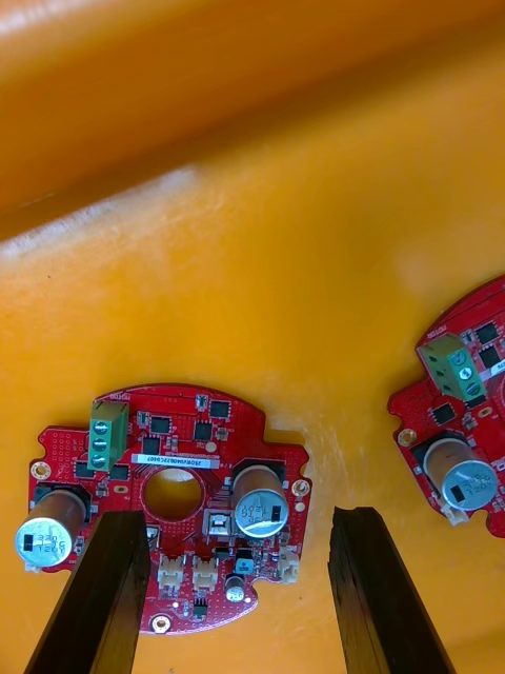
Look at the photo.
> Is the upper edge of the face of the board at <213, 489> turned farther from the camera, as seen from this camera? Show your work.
Normal (right, down, forward): (0.09, 0.18, -0.98)
Result: No
